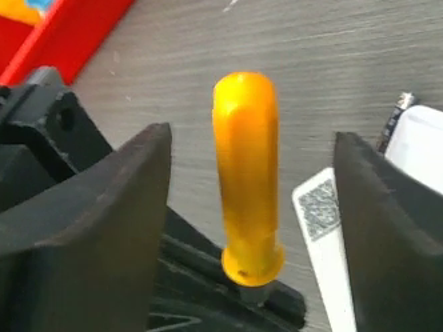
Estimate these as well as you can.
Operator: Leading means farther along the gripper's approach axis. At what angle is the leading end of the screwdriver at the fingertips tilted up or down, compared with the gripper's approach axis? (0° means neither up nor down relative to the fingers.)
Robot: 75° up
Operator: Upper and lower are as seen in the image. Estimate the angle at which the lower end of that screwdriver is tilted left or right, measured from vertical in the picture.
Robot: 4° right
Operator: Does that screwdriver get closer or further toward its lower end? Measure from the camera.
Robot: further
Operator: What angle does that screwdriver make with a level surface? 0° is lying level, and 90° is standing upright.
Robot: 40°
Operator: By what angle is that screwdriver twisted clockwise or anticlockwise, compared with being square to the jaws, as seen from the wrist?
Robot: 2° anticlockwise
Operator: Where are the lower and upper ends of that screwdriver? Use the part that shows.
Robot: (257, 304) and (242, 72)
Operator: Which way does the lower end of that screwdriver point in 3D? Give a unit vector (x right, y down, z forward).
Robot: [0.08, 0.71, 0.70]
